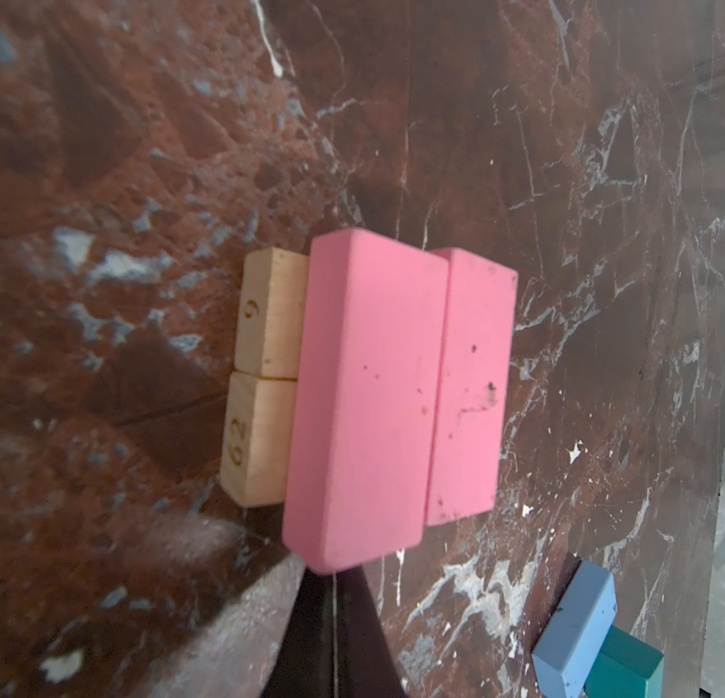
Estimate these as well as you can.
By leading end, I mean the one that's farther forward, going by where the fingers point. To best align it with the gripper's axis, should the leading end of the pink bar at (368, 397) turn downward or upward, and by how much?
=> turn it down by 64°
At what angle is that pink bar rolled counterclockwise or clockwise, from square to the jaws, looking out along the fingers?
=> CW by 6°
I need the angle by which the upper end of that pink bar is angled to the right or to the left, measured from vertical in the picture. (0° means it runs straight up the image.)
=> right by 5°
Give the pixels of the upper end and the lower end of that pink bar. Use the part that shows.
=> (383, 231) and (351, 578)
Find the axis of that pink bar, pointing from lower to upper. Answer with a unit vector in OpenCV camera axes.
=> (0.10, -1.00, -0.01)
